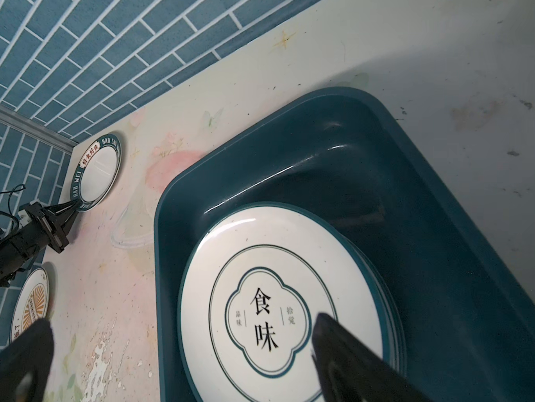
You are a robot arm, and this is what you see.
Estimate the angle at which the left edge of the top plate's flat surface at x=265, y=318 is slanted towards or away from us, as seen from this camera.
Away by 26°
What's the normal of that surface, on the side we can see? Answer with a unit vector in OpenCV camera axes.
[-0.43, -0.32, -0.84]
